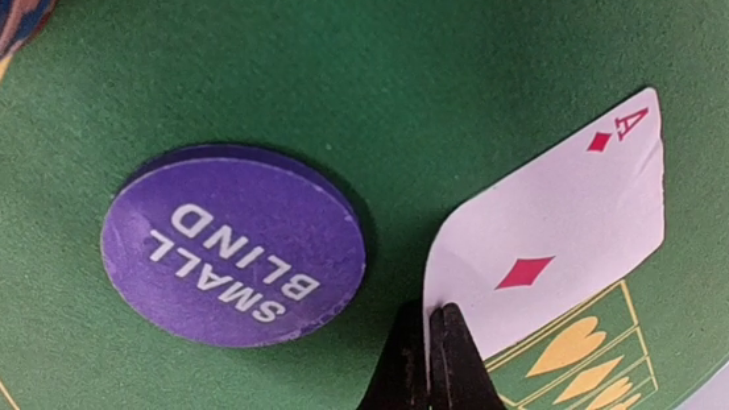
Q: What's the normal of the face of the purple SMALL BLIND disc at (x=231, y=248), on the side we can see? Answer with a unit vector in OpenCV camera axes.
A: [0.20, 0.61, -0.77]
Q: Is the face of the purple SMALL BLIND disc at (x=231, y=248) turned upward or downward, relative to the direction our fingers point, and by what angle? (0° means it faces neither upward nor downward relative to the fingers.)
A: 0°
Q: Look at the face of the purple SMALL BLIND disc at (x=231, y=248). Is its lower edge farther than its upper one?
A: yes
